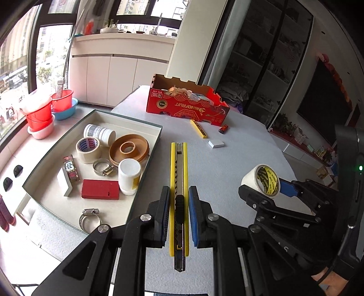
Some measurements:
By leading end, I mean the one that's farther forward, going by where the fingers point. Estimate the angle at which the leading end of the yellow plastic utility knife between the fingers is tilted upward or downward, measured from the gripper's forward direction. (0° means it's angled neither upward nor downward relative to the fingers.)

upward by 43 degrees

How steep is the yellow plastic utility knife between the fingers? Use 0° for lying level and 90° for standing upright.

15 degrees

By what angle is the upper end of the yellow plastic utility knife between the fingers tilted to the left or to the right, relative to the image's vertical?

0 degrees

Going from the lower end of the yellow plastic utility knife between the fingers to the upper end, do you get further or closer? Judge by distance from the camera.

further

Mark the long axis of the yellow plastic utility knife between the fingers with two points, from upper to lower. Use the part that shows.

(178, 142) and (178, 272)

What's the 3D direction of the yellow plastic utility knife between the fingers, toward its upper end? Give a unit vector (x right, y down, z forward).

x=-0.01, y=-0.82, z=0.57

